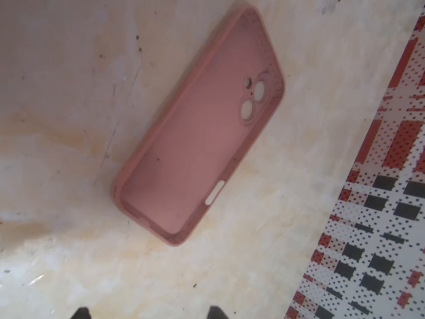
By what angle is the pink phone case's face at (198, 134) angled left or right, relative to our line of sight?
43 degrees right
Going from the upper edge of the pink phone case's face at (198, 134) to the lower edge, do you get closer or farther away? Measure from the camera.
farther away
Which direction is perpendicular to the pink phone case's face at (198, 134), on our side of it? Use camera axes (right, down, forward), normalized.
[0.71, 0.20, -0.67]
